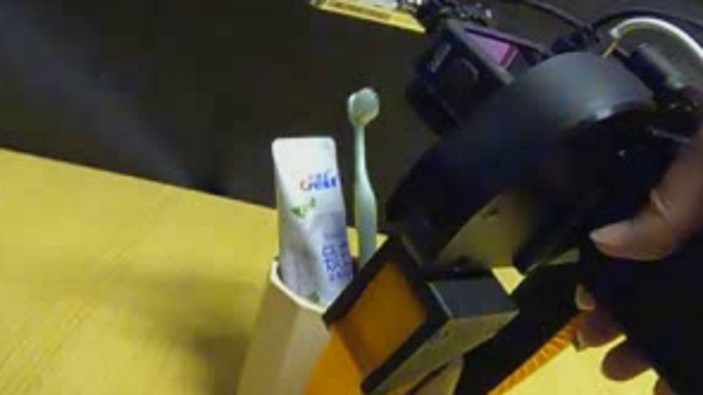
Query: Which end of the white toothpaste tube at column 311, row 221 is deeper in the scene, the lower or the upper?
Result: the upper end
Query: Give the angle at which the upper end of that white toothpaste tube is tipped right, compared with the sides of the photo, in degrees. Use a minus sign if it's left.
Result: -4
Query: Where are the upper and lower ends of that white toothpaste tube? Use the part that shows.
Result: column 304, row 137 and column 317, row 306
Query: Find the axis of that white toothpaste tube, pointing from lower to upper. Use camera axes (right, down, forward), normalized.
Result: [-0.08, -0.97, 0.23]
